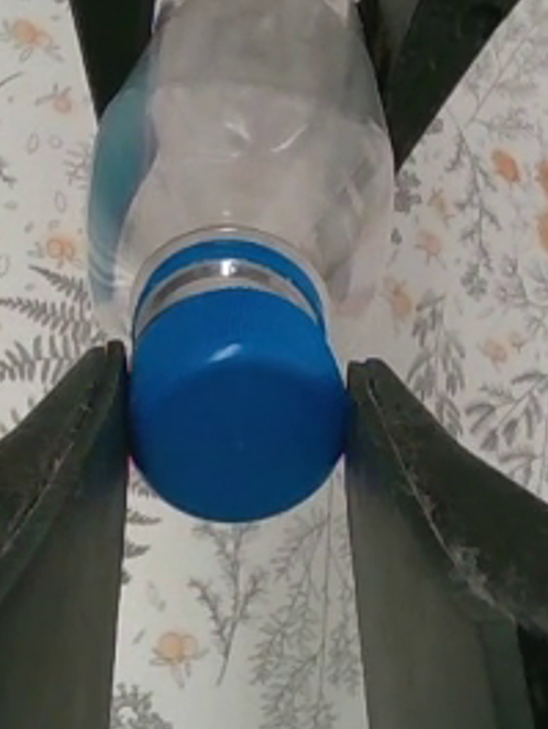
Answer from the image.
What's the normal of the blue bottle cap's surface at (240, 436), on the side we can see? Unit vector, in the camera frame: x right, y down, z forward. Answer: [0.07, 0.52, -0.85]
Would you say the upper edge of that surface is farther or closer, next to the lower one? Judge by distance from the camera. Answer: Closer.
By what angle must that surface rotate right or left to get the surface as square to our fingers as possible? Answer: Turn it left by 4 deg.
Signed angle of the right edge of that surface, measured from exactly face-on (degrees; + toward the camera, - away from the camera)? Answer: -3
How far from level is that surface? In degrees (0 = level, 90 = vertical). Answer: 56 deg.
